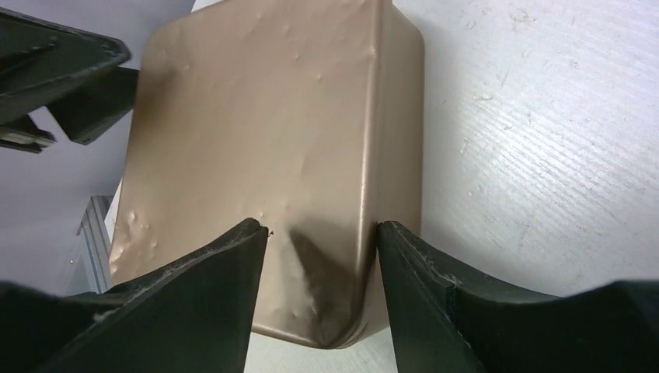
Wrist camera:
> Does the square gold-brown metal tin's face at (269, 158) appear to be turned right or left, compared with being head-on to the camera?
Left.
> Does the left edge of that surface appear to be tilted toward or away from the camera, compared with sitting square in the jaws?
Away.
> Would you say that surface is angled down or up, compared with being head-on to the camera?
Up.
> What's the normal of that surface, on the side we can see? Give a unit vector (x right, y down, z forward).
(-0.49, -0.13, -0.86)
